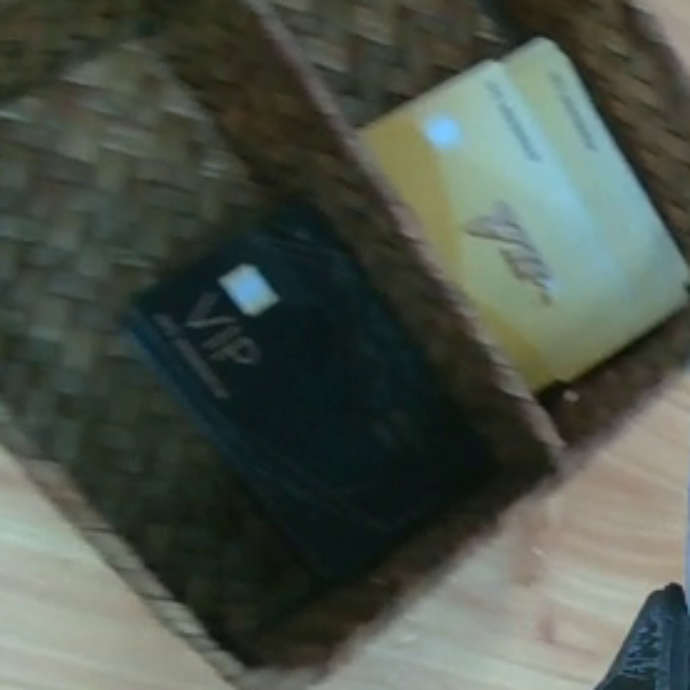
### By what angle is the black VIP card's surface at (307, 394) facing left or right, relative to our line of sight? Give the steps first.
Normal (right, down, forward): [0.24, -0.09, -0.97]
Result: 12° right

